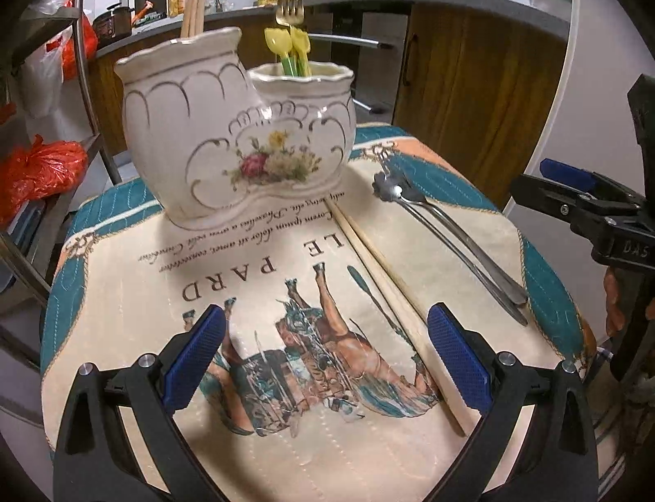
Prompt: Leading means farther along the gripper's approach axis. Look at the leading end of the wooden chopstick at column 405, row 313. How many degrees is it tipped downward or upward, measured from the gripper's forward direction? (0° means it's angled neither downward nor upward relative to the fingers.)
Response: upward by 33 degrees

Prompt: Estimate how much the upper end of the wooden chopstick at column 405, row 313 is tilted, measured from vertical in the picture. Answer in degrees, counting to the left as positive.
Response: 31

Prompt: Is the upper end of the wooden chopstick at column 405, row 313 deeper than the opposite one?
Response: yep

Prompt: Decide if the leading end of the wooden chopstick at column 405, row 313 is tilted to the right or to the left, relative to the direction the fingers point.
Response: to the left

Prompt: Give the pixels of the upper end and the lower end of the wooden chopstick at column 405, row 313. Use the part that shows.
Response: column 330, row 194 and column 472, row 432

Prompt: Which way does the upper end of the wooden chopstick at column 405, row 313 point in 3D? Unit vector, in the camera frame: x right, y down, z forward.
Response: (-0.37, -0.72, 0.58)

